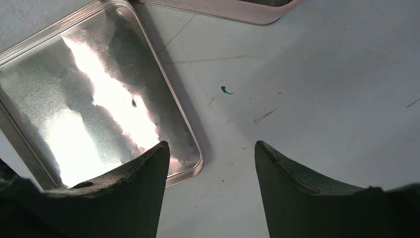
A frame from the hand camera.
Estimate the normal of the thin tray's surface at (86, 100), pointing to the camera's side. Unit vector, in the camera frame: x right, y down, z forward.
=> [-0.07, 0.26, -0.96]
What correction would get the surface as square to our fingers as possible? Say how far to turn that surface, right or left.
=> Turn it 4° right
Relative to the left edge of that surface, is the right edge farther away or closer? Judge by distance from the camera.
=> Closer
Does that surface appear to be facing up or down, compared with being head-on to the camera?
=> Down
